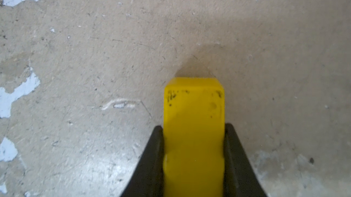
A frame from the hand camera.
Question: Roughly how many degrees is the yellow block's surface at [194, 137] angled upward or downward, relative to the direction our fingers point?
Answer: up by 35 degrees

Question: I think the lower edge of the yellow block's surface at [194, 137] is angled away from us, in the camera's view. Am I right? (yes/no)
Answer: yes

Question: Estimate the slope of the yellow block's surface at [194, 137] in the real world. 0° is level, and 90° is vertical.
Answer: 5 degrees

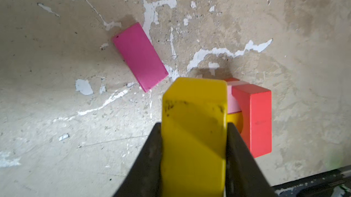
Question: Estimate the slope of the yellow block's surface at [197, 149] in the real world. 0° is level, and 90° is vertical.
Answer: 30 degrees

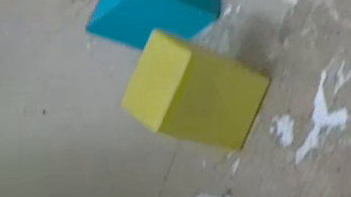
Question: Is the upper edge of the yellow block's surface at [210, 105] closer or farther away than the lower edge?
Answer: closer

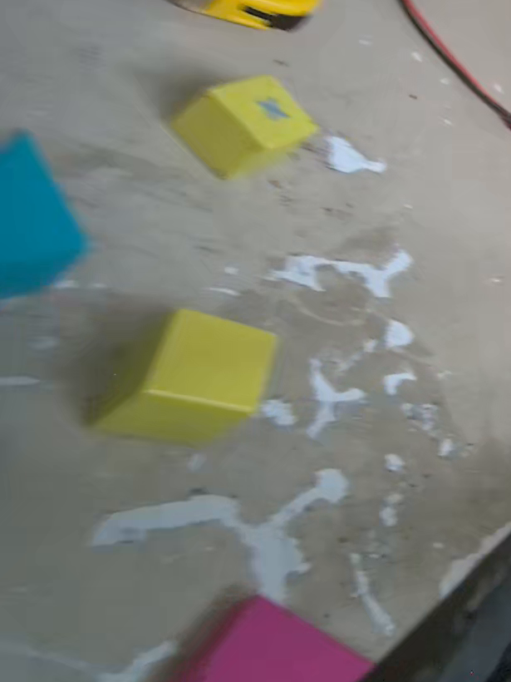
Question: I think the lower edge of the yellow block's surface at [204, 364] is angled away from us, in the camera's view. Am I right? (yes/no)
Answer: no

